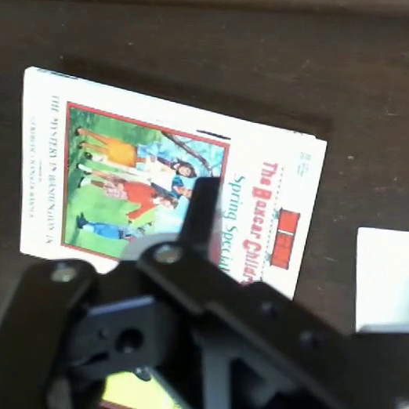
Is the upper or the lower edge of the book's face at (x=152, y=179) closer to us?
the upper edge

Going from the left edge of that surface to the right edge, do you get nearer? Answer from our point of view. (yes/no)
yes

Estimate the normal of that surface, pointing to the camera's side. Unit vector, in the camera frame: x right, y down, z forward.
[-0.34, 0.49, -0.80]

